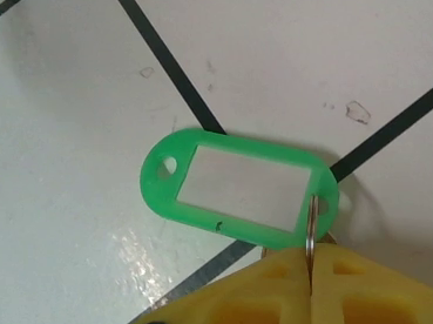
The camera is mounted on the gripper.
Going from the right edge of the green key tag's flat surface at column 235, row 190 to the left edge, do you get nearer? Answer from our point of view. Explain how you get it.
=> Normal (right, down, forward): x=-0.36, y=-0.16, z=-0.92
Result: no
